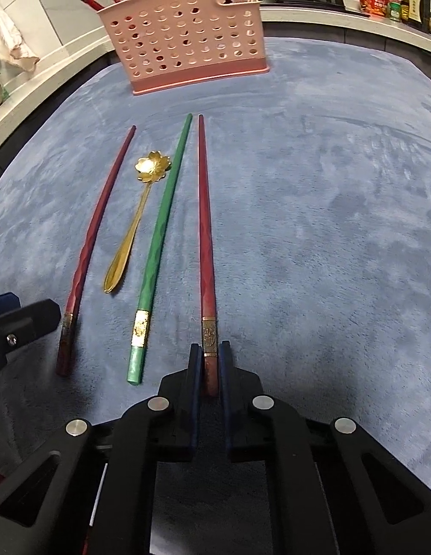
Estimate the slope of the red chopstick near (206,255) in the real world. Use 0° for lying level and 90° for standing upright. 1°
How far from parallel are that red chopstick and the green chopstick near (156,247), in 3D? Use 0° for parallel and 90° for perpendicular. 7°
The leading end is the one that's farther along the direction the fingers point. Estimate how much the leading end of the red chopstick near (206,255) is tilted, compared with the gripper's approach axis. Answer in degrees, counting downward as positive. -50
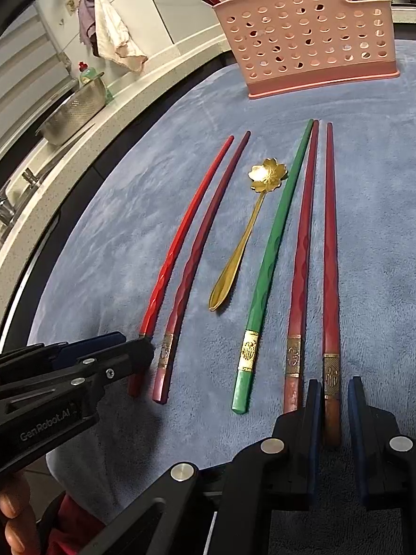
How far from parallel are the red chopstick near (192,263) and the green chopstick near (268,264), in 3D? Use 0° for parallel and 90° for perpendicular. 2°
